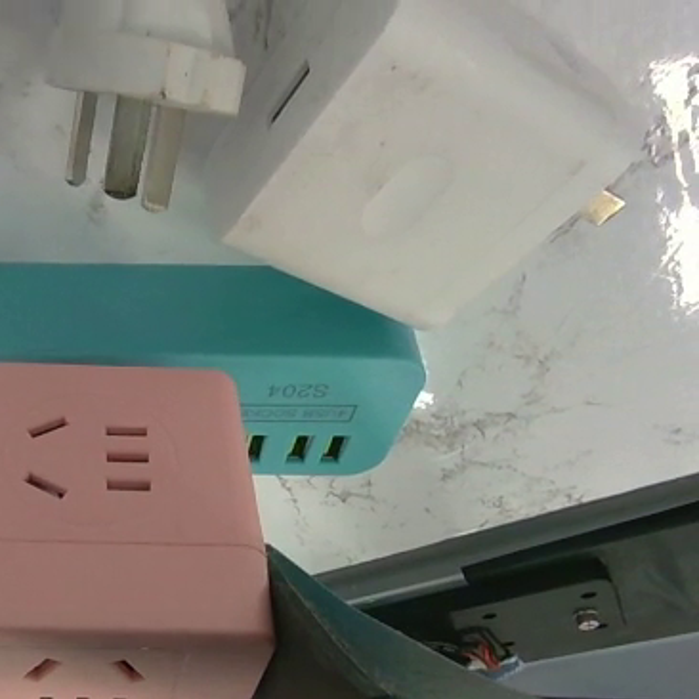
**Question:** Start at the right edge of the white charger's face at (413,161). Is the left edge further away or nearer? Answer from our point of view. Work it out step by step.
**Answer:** Normal (right, down, forward): x=0.19, y=0.72, z=-0.66
Result: nearer

